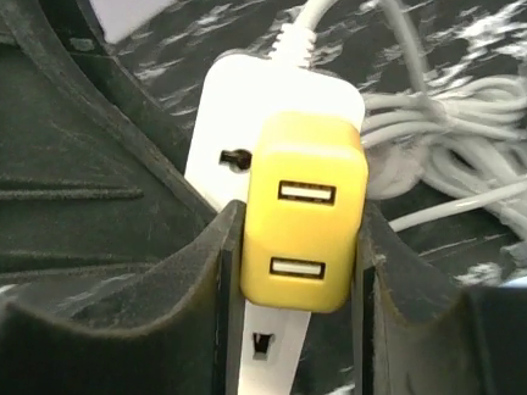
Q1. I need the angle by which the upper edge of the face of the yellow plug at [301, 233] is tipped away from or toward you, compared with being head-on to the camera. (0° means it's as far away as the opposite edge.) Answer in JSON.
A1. {"direction": "toward", "degrees": 17}

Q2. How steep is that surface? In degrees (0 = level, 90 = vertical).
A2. 38°

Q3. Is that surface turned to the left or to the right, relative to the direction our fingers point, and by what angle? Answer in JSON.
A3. {"direction": "right", "degrees": 1}

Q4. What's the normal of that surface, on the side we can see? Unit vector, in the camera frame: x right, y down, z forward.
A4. x=-0.10, y=0.24, z=-0.97

